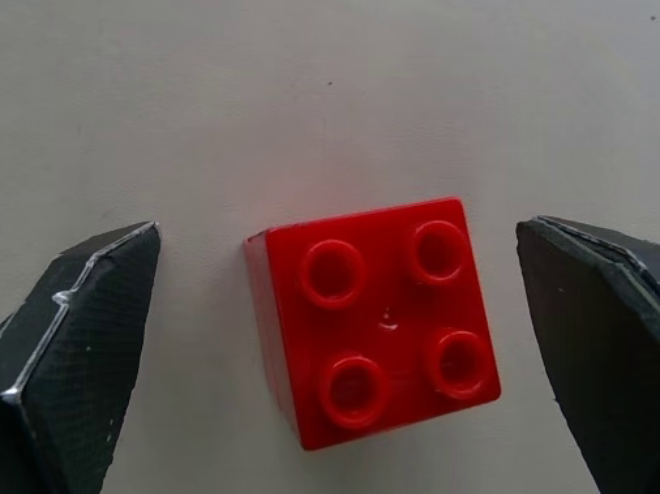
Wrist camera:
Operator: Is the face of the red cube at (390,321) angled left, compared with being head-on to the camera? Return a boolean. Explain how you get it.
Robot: Normal (right, down, forward): x=0.25, y=-0.01, z=-0.97
Result: False
